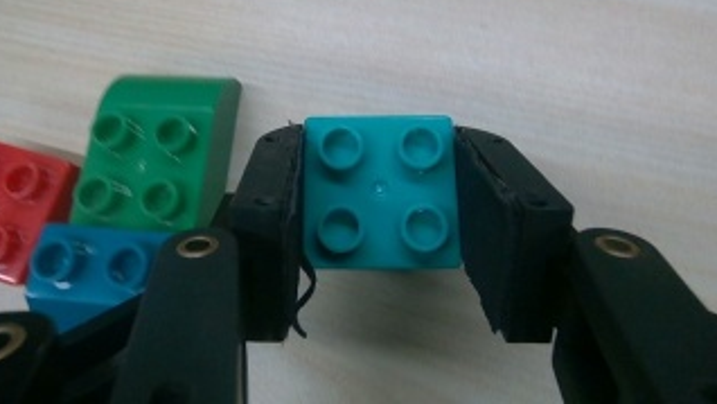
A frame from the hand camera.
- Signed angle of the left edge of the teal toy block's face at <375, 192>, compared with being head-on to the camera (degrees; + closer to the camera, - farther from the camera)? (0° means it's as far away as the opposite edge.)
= 2
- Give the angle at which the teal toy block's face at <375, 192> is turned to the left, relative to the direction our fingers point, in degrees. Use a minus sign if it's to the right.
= 3
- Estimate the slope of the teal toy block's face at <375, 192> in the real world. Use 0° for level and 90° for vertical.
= 5 degrees
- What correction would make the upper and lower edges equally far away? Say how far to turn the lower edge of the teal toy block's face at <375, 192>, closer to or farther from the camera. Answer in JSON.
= {"turn": "farther", "degrees": 8}
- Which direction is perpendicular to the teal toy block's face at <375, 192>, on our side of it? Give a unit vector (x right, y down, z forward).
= (0.01, -0.12, -0.99)
